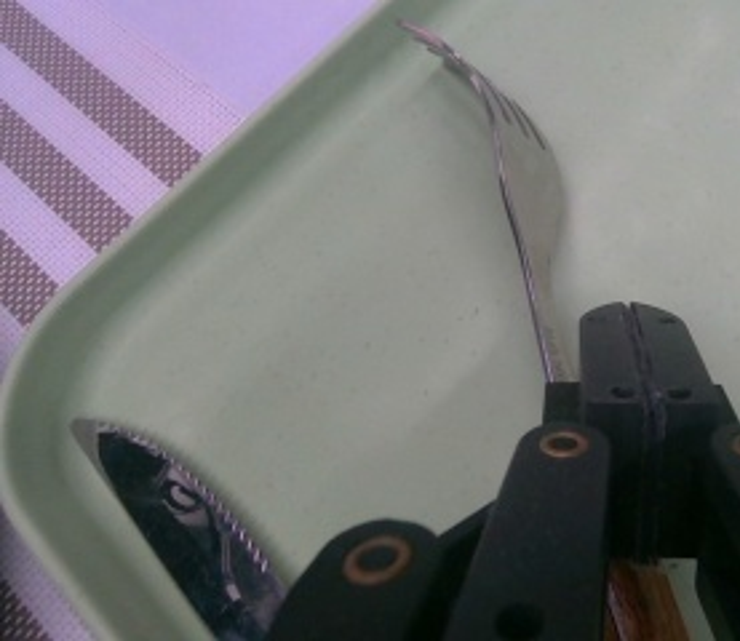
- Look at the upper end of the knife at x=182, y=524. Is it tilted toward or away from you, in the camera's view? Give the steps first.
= Ends: upper x=92, y=411; lower x=268, y=632
Axis, lower to upper (right, down, forward): [-0.62, -0.62, 0.48]
Result: Away from me
